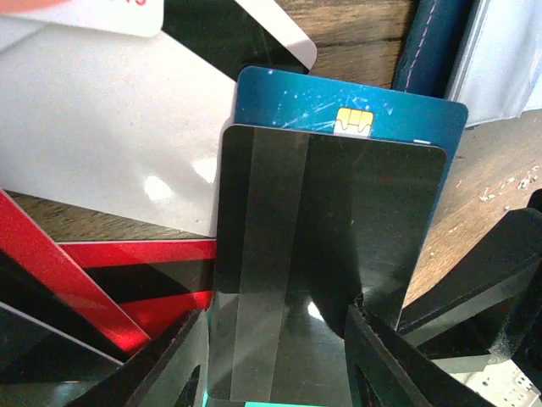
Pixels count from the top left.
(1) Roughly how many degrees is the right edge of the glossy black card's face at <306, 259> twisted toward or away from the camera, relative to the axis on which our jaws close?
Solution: Away from the camera by 3 deg.
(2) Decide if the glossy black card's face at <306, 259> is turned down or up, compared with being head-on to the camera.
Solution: Down.
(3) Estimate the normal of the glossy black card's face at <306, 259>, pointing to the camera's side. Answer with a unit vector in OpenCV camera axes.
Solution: (0.04, 0.37, -0.93)
